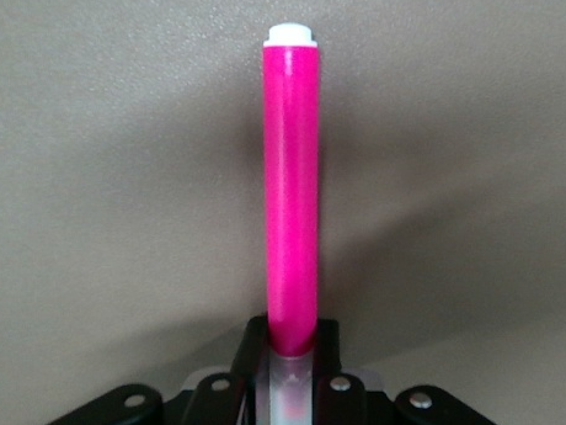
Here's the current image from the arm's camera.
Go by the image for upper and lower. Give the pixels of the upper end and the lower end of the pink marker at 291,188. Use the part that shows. 290,23 and 291,356
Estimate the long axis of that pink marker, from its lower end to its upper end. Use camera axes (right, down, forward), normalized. (-0.01, -0.94, -0.33)
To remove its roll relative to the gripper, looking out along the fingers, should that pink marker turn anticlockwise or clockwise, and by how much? turn it 2 deg anticlockwise
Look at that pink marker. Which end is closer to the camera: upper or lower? the upper end
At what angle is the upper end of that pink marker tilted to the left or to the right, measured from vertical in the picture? 0 deg
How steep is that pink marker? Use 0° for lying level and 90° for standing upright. 3 deg
